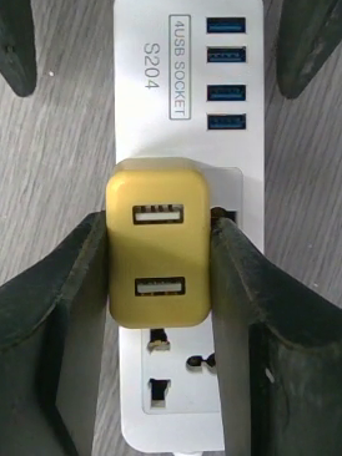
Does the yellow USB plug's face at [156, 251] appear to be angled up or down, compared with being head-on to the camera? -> Down.
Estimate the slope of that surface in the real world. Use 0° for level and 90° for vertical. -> 2 deg.
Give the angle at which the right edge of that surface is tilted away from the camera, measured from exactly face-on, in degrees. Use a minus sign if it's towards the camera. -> 0
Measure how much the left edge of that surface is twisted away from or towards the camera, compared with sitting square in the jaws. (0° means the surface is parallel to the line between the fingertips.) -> Towards by 1 deg.
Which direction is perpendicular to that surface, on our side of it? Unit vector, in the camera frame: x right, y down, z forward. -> (0.03, 0.15, -0.99)
